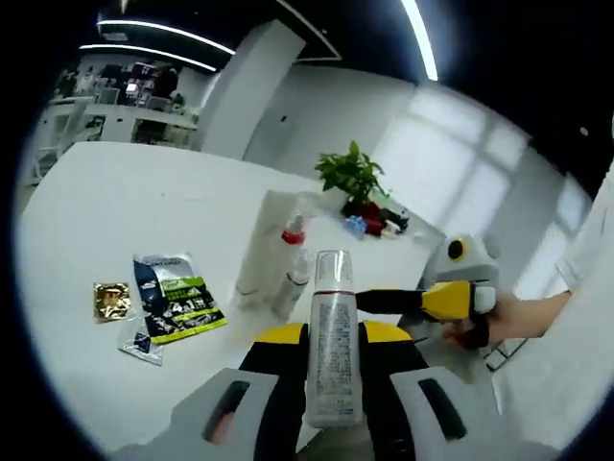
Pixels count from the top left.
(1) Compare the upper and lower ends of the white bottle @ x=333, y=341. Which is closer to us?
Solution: lower
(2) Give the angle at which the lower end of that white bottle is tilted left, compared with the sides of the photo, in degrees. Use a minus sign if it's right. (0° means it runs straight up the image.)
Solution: 2
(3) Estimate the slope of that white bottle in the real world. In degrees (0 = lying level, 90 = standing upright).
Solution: 23°
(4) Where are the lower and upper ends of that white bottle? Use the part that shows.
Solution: x=330, y=428 and x=334, y=251
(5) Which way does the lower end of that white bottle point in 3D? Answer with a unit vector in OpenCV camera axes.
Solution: [-0.10, 0.72, -0.69]
